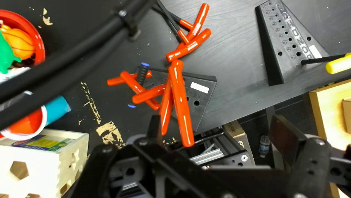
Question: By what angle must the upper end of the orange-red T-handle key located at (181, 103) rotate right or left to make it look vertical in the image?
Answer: Turn it right by 11°

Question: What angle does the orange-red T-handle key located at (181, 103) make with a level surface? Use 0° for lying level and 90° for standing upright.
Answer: 3°

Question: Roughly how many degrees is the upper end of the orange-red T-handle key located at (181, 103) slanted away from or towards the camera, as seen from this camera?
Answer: Towards the camera by 4°

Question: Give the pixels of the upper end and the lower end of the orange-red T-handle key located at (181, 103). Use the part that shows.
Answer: (172, 60) and (189, 146)

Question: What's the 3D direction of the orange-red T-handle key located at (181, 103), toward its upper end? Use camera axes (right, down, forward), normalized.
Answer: x=-0.20, y=-0.98, z=-0.05

